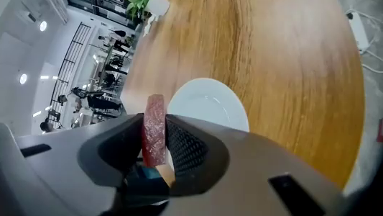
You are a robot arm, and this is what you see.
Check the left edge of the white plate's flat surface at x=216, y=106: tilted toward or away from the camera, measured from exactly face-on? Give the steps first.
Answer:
Normal (right, down, forward): (-0.72, -0.03, -0.69)
Result: Away
